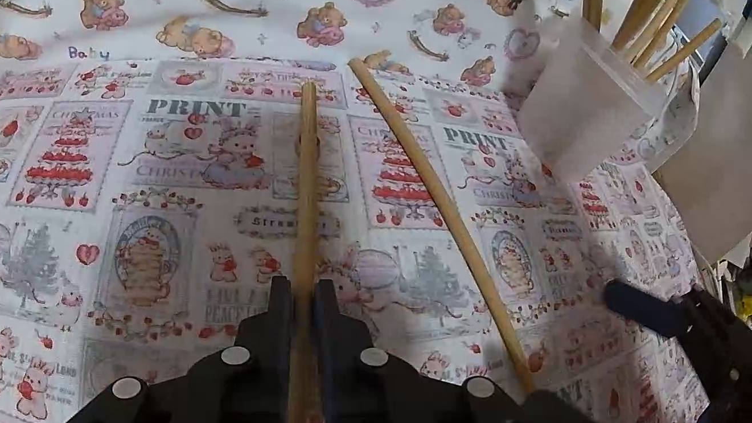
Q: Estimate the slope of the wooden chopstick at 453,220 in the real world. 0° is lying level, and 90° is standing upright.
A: 0°
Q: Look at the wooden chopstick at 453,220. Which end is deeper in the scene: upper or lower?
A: upper
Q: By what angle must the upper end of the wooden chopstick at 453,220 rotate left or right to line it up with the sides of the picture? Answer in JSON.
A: {"turn": "right", "degrees": 28}
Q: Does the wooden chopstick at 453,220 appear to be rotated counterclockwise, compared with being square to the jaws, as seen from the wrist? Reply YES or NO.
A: YES
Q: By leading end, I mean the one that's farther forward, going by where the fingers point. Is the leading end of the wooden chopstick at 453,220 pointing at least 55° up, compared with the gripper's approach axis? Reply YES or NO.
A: NO
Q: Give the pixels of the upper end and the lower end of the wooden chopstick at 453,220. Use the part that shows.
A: 352,59 and 530,392
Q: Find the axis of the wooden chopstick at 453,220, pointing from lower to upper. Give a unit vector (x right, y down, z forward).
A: [-0.40, -0.83, 0.38]
